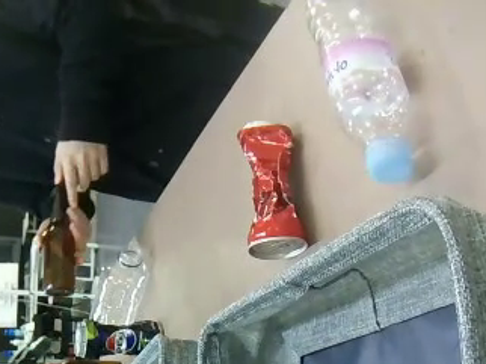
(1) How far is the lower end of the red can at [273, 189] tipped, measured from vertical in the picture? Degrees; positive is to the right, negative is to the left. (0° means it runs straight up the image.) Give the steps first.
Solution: Ends: lower [279, 258]; upper [265, 121]
Result: 6
